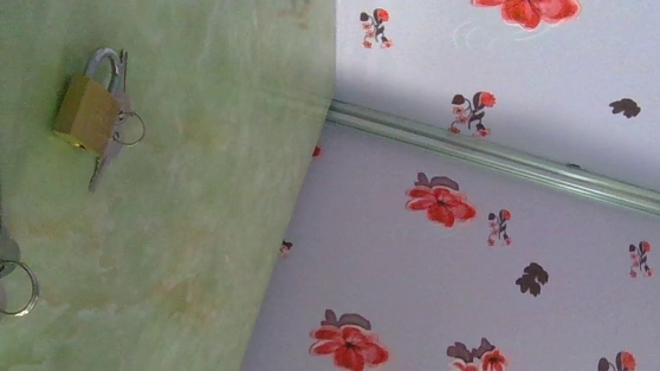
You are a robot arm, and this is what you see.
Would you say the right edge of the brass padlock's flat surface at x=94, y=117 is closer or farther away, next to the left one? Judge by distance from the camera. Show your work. Normal (right, down, forward): (0.95, 0.28, -0.16)
Result: farther away
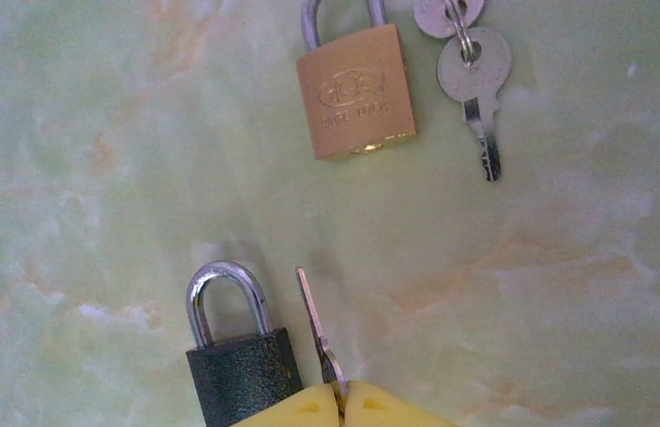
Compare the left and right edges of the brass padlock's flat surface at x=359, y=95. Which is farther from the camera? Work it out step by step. Normal (right, down, forward): (-0.39, 0.06, -0.92)
Result: the left edge
